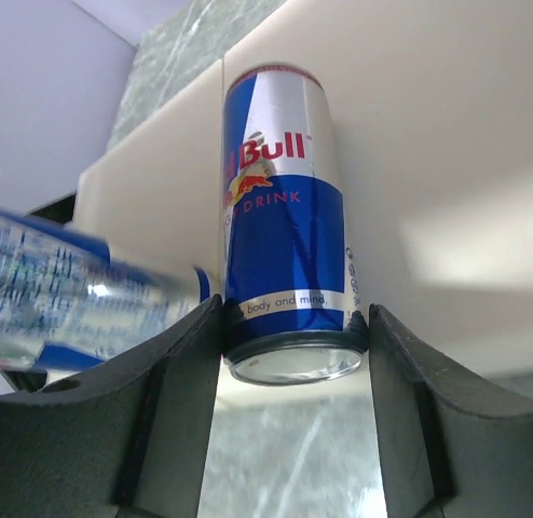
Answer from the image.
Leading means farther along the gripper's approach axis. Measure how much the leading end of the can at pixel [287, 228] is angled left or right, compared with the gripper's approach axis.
Left by 8 degrees.

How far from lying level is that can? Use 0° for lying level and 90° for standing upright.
1 degree.

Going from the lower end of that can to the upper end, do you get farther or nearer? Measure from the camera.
Farther.

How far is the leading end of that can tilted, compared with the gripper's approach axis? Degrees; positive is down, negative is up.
-15

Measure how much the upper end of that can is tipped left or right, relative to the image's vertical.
Left by 6 degrees.

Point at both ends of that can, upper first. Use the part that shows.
[271, 64] and [303, 383]

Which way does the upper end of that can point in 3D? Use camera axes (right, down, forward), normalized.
[-0.07, -0.90, 0.43]

